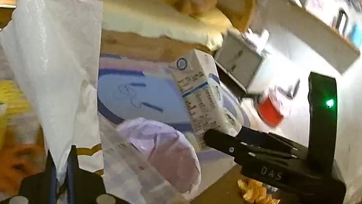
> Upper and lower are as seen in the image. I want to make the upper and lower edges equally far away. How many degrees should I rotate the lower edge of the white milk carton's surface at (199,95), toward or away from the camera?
turn it toward the camera by 1 degree
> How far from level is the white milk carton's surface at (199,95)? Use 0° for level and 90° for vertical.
77 degrees
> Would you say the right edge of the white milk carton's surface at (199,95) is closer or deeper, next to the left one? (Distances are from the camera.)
closer
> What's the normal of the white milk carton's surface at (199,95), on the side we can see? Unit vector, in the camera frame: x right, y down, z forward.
x=-0.39, y=0.03, z=-0.92
